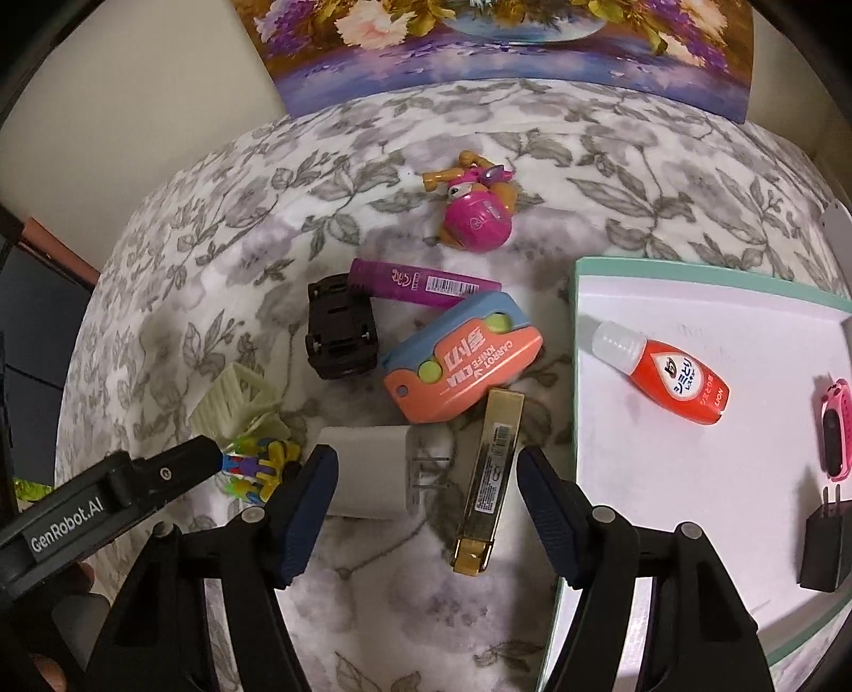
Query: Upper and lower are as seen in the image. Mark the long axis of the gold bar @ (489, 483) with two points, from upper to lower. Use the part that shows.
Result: (507, 389) and (466, 575)
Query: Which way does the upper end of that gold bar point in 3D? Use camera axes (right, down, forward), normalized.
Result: (0.21, -0.93, 0.30)
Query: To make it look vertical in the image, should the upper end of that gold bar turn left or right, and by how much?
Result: turn it left by 12°
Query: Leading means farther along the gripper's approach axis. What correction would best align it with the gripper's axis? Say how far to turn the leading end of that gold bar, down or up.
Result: turn it down by 61°
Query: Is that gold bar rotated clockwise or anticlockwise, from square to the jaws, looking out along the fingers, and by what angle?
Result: clockwise by 14°
